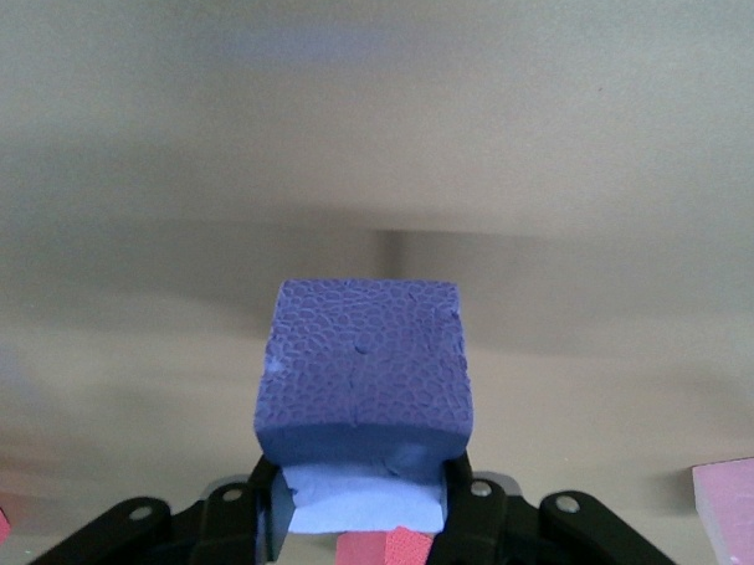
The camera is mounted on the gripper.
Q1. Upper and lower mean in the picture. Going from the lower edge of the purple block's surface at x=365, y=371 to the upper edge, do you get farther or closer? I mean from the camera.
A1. Farther.

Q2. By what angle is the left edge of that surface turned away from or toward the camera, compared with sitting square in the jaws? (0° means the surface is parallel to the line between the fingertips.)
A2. 0 degrees.

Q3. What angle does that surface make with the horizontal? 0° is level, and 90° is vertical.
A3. 90 degrees.

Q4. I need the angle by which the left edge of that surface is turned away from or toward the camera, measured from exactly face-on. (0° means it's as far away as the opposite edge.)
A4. 4 degrees away from the camera.

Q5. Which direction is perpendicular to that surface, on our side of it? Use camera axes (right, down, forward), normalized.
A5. x=-0.04, y=-0.76, z=-0.65

